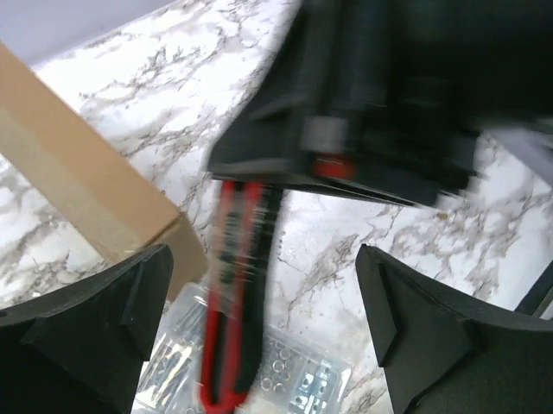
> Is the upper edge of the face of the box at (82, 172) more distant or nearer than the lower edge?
More distant.
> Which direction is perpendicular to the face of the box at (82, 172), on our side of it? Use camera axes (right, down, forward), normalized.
(0.10, -0.40, -0.91)
